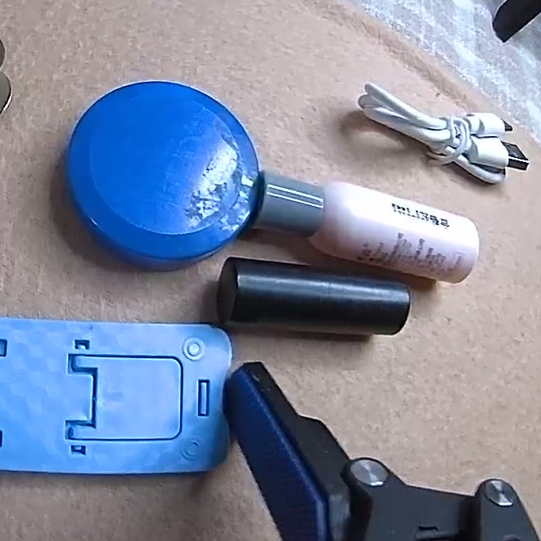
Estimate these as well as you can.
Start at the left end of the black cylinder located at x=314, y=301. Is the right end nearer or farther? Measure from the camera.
farther
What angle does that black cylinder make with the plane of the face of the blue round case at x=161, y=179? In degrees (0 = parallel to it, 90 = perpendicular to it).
2°
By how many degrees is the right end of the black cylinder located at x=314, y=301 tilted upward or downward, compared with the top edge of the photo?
down by 8°
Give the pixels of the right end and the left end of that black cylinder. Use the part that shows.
x=409, y=314 and x=217, y=287
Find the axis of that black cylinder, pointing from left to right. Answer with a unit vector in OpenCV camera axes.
(0.91, 0.15, 0.38)
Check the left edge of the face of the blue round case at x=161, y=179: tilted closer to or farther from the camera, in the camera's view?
closer
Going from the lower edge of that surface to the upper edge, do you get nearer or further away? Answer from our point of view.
further away
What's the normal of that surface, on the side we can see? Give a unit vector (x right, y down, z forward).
(0.37, -0.21, -0.90)
